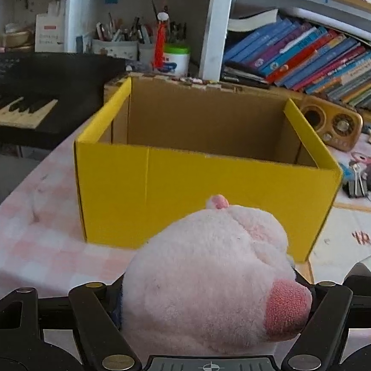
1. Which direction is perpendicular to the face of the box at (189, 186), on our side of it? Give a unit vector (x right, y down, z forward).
(-0.05, 0.56, -0.82)
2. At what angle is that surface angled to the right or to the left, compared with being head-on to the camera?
3° left
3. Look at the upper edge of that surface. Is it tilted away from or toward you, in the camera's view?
Toward
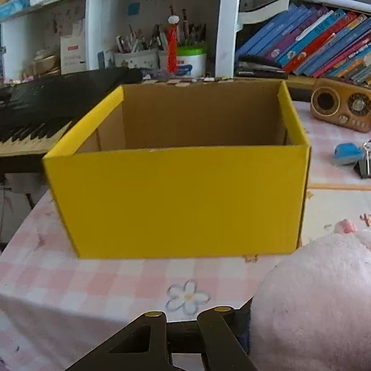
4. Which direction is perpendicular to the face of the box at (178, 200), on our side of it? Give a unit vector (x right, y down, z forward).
(-0.13, 0.55, -0.82)
